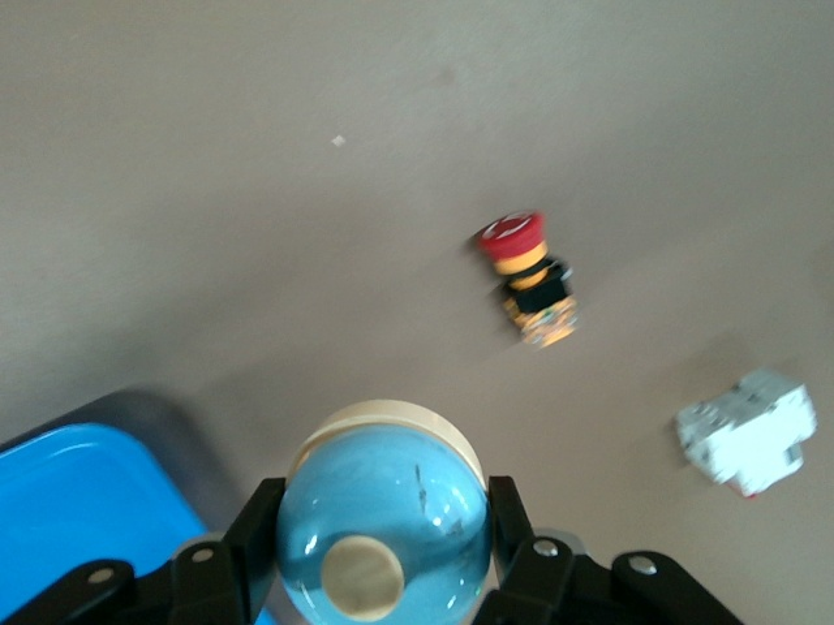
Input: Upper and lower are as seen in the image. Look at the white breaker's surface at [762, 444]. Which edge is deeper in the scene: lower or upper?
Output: Lower.
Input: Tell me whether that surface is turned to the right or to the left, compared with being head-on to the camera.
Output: Right.
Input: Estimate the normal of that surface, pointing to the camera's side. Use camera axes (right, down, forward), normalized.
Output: x=0.14, y=0.27, z=-0.95
